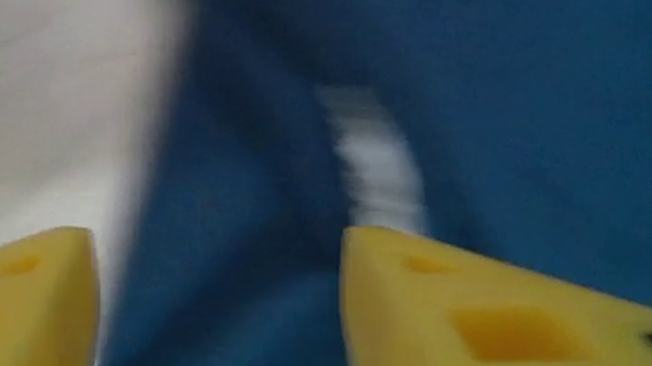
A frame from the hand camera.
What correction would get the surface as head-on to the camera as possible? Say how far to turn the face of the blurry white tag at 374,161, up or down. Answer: turn it up by 9°
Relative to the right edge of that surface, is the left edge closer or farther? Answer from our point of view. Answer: closer
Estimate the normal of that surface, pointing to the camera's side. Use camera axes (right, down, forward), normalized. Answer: (0.47, 0.16, -0.87)
